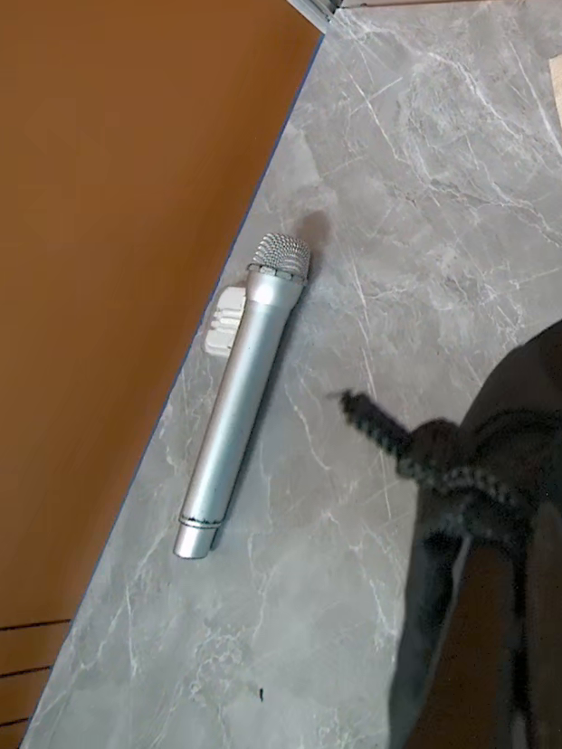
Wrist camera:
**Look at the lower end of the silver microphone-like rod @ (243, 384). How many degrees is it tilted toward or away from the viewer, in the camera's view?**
6° away from the viewer

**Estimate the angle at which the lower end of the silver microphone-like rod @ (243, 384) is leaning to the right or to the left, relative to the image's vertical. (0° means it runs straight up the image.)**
17° to the left

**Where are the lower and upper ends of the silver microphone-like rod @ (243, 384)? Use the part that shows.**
(191, 558) and (287, 235)

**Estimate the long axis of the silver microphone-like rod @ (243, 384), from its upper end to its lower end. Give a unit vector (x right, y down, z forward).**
(-0.24, 0.97, 0.08)

